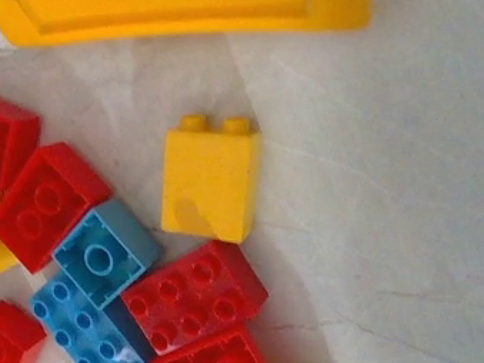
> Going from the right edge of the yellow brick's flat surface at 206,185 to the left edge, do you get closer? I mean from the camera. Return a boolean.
false
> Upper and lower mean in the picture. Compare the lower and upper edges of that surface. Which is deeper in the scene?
lower
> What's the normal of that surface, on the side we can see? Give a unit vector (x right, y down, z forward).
x=-0.26, y=0.18, z=-0.95
